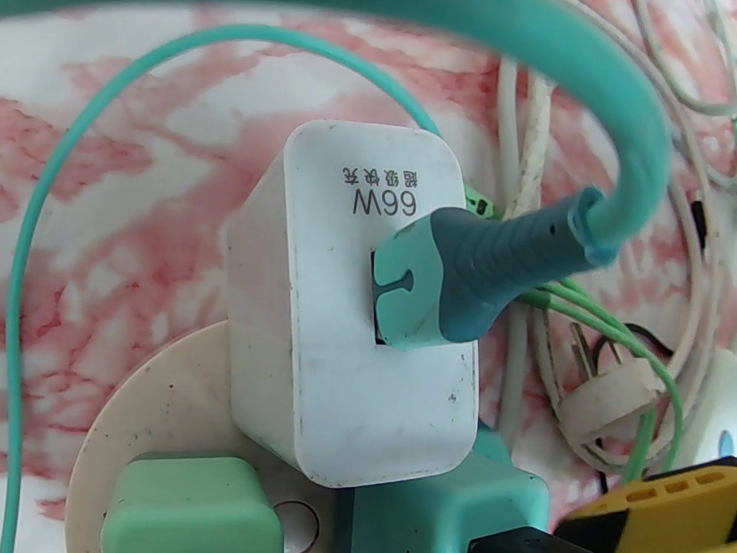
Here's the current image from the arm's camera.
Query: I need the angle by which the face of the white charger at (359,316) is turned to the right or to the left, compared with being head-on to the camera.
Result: Right by 23 deg.
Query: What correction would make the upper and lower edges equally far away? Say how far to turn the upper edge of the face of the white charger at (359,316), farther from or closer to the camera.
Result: Turn it closer to the camera by 3 deg.
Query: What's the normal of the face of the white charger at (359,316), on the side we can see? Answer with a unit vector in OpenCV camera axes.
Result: x=0.40, y=-0.12, z=-0.91
